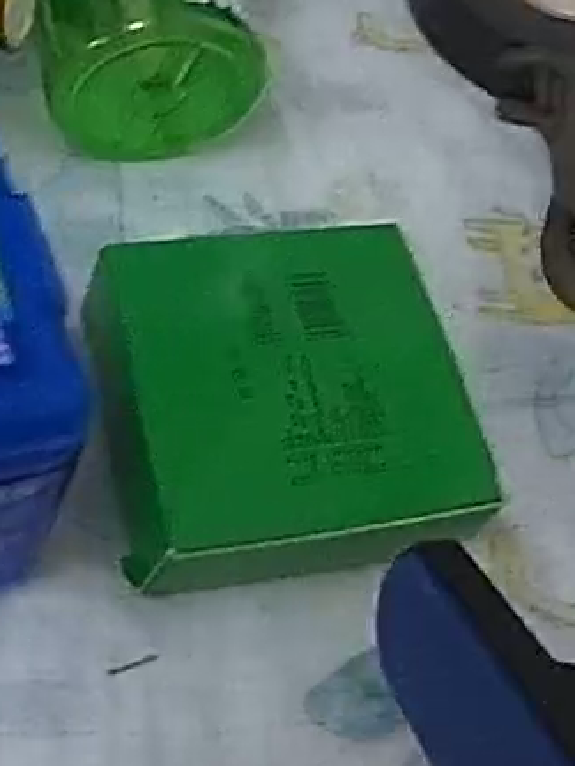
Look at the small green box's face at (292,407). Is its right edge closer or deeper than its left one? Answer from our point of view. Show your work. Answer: Normal (right, down, forward): [0.27, -0.50, -0.82]
Result: Deeper
